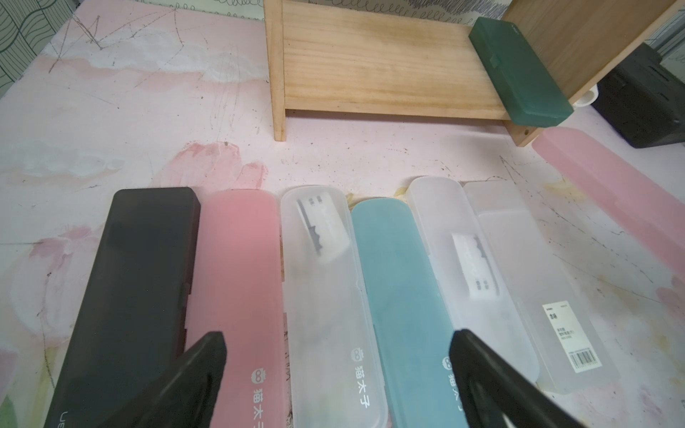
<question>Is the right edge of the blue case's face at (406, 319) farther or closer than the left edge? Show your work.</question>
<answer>Normal (right, down, forward): [0.18, -0.49, -0.85]
Result: Farther.</answer>
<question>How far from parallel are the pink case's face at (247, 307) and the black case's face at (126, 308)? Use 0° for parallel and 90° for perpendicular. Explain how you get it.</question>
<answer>Normal (right, down, forward): [0.17, -0.49, -0.86]
Other normal: [0.13, -0.44, -0.89]
Result: 4 degrees.</answer>
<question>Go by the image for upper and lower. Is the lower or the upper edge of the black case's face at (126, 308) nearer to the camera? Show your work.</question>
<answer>Normal (right, down, forward): [0.13, -0.44, -0.89]
Result: The lower edge.</answer>
